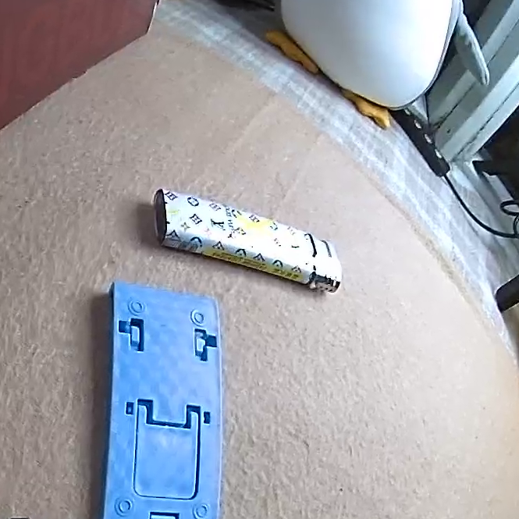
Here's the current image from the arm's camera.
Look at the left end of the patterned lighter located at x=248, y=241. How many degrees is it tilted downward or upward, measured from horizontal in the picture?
Up by 18°
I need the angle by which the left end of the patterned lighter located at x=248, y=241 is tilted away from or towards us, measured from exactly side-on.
Towards by 30°
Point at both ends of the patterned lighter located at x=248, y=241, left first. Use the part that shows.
x=150, y=213 and x=342, y=275
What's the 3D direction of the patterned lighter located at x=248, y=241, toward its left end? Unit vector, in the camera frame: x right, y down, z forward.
x=-0.84, y=-0.22, z=-0.50
